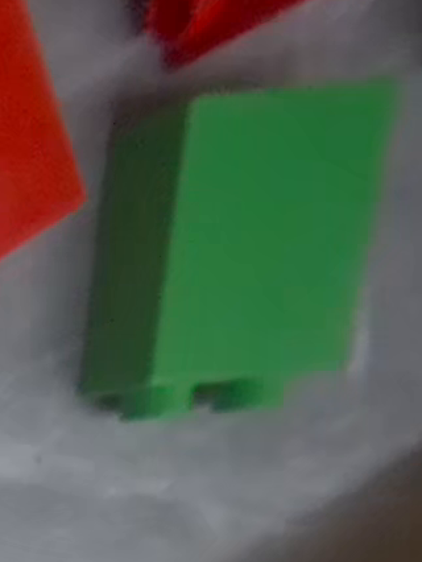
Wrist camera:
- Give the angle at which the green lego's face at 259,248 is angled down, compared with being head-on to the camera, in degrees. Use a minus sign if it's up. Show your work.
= Normal (right, down, forward): [0.65, -0.12, -0.75]
Result: -10
